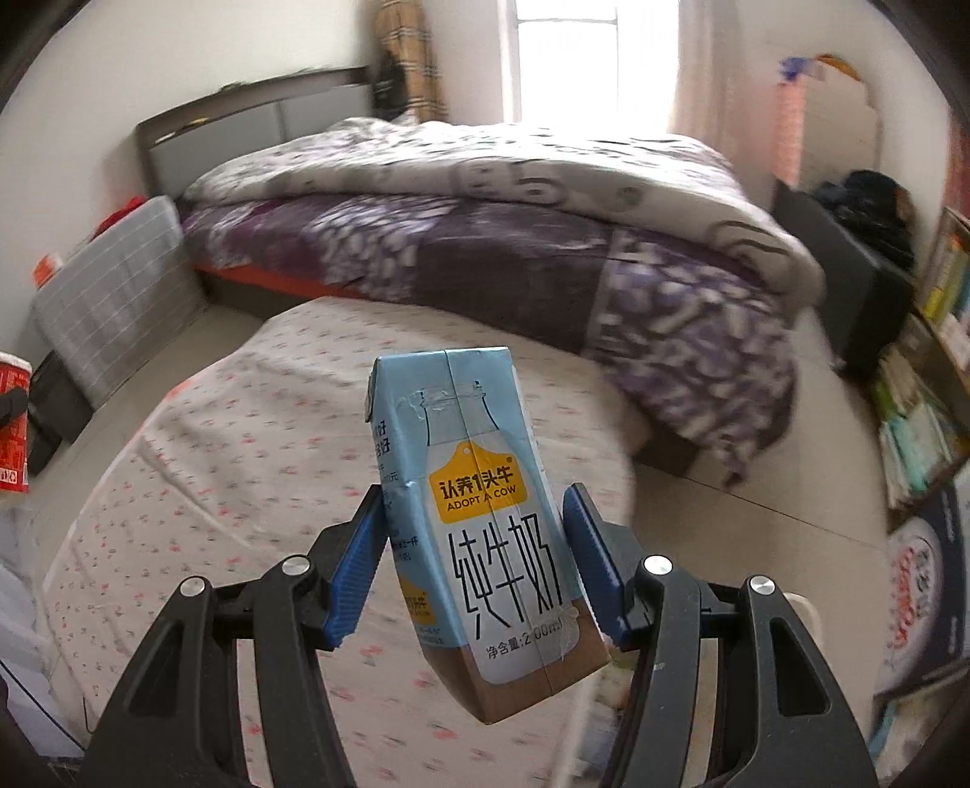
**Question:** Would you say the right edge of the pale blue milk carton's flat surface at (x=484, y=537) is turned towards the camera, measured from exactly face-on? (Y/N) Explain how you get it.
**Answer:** Normal (right, down, forward): (0.32, -0.43, -0.84)
Result: N

